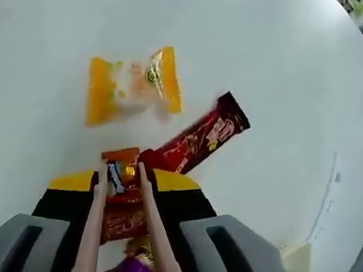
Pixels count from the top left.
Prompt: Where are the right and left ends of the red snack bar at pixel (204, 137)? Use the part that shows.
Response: (241, 106) and (165, 164)

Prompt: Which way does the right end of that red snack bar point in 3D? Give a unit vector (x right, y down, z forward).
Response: x=0.79, y=-0.55, z=0.26

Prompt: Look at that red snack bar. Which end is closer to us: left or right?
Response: The left end.

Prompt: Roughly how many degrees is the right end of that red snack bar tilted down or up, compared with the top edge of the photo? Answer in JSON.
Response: {"direction": "up", "degrees": 38}

